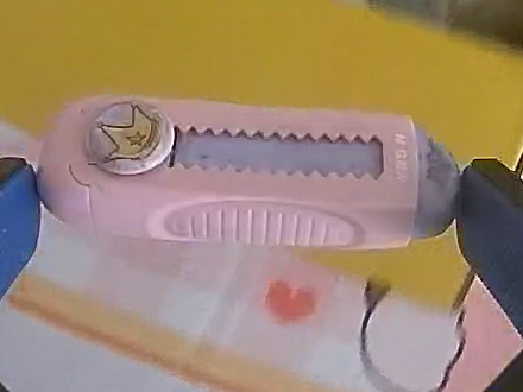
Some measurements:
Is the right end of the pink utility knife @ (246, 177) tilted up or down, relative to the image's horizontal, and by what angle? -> 4 deg down.
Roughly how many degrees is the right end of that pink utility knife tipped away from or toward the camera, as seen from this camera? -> 1 deg away.
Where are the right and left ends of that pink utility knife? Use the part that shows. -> (455, 188) and (37, 157)
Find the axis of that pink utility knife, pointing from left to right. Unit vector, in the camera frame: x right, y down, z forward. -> x=1.00, y=0.07, z=0.03
